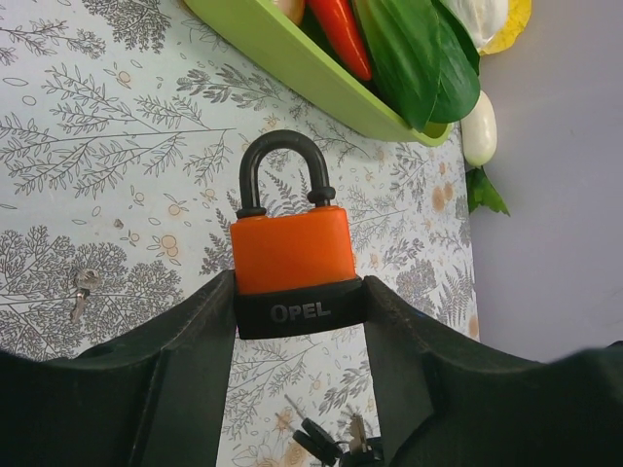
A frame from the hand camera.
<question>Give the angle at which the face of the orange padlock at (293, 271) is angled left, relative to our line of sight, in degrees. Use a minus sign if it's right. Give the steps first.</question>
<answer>Normal (right, down, forward): (-0.06, -0.04, -1.00)
Result: 6</answer>
